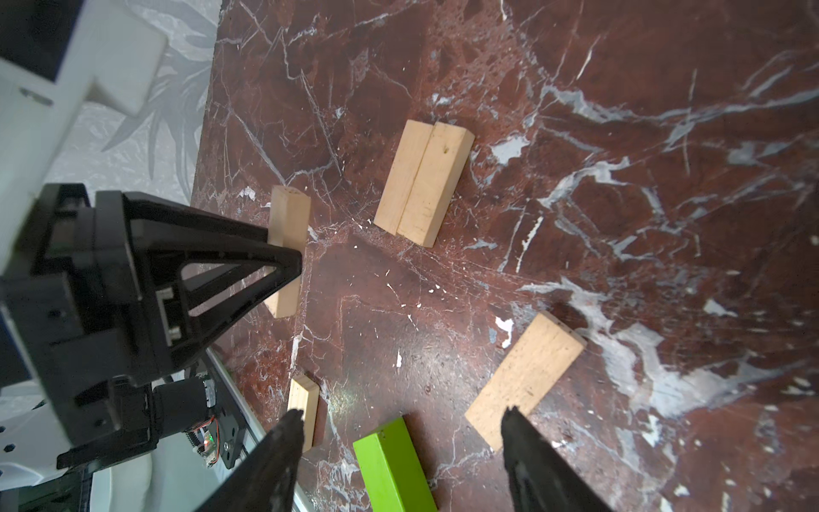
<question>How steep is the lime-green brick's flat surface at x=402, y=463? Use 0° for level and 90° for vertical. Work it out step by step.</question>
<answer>Normal (right, down, forward): (0.67, -0.55, -0.50)
Up: (-0.58, -0.04, -0.81)
Result: 88°</answer>
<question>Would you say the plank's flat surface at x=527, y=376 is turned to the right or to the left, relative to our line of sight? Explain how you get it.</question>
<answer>Normal (right, down, forward): (-0.60, -0.04, -0.80)
Result: left</answer>
